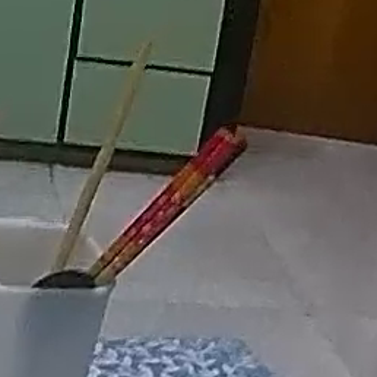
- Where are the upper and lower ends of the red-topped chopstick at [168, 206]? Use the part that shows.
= [240, 131] and [94, 278]
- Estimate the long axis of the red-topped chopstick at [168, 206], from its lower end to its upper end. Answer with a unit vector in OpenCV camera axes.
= (0.64, -0.63, -0.44)
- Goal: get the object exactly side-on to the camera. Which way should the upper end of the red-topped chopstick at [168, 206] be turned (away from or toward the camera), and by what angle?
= Turn it away from the camera by 28°
